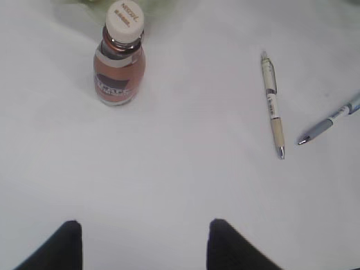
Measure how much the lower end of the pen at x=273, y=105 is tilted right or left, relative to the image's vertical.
9 degrees right

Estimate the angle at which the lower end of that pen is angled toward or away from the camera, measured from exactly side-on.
18 degrees toward

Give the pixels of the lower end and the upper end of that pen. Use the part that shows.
x=281, y=159 and x=265, y=51

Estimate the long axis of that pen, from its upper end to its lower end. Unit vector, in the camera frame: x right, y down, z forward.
x=0.09, y=0.96, z=-0.25

